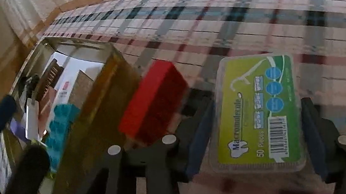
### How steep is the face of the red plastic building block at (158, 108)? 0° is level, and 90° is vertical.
90 deg

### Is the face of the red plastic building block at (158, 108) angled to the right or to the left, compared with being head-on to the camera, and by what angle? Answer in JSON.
{"direction": "right", "degrees": 49}

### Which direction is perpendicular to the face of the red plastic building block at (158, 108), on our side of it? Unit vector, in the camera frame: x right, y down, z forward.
x=0.77, y=0.21, z=-0.60

